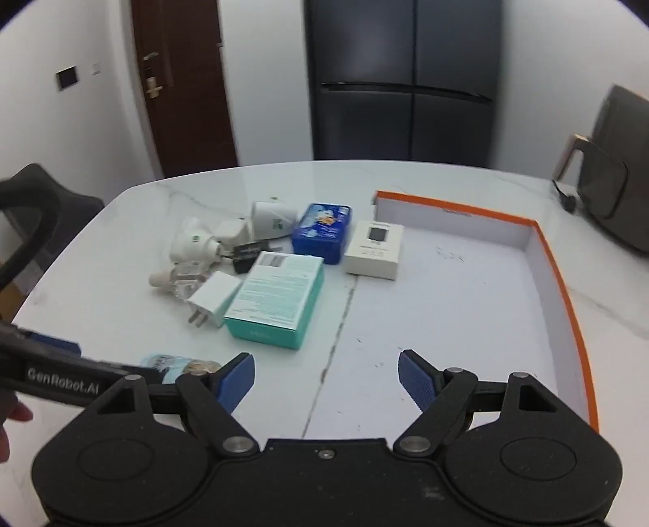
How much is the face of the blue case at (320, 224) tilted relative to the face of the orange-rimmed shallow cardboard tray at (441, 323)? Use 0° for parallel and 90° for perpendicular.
1°
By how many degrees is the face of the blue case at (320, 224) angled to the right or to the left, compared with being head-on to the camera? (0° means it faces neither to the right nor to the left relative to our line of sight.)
left by 6°
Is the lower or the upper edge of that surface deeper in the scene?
upper
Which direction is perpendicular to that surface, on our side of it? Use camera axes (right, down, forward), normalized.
x=-0.05, y=-0.78, z=-0.63
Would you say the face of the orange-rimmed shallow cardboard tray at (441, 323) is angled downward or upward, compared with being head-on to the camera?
up
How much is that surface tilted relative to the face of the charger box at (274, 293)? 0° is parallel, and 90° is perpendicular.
1°
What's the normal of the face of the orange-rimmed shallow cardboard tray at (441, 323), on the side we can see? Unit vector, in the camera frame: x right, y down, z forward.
x=-0.06, y=-0.76, z=-0.64
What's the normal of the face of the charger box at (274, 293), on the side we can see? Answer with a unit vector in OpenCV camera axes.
x=-0.04, y=-0.75, z=-0.66
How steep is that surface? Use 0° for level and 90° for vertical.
2°
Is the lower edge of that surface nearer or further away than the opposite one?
nearer
